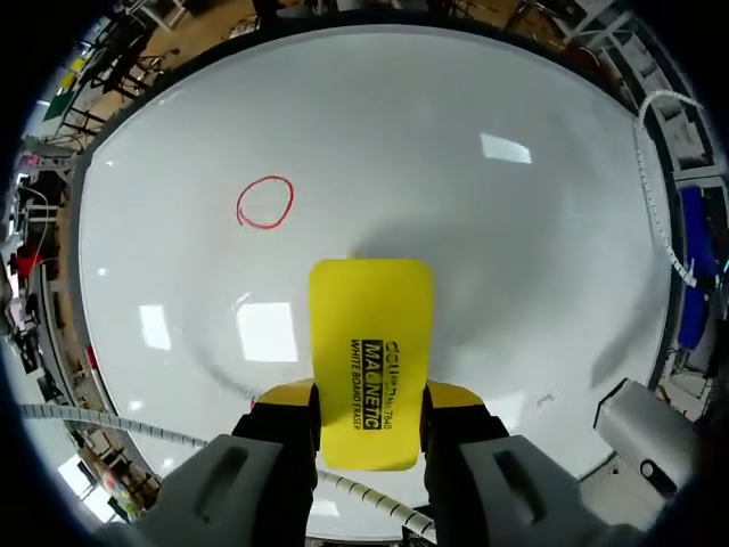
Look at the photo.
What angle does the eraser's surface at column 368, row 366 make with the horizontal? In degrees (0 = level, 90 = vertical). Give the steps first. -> Normal (right, down, forward): (-0.04, 0.02, -1.00)
Up: (-0.05, 0.10, -0.99)
Result: 5°
